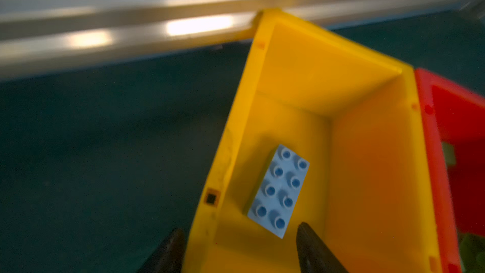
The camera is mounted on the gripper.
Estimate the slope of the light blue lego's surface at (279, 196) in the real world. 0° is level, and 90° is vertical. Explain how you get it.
Normal (right, down, forward): [0.12, -0.33, -0.94]
Up: [0.21, -0.32, -0.92]
Result: 5 degrees.
